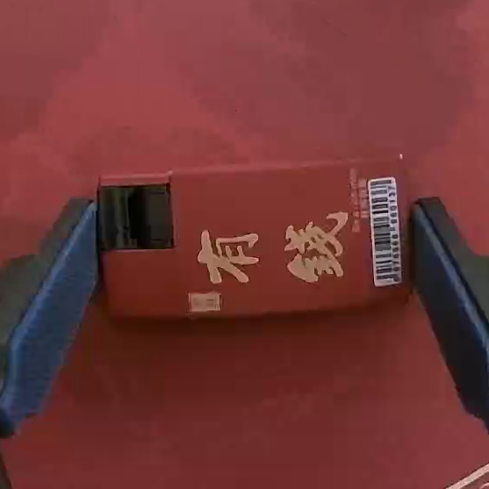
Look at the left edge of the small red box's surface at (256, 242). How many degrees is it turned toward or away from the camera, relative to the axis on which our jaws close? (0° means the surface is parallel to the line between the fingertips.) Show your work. Normal (right, down, forward): [-0.03, 0.08, -1.00]
Line between the fingertips: [1.00, 0.00, -0.01]
Result: 1 degree away
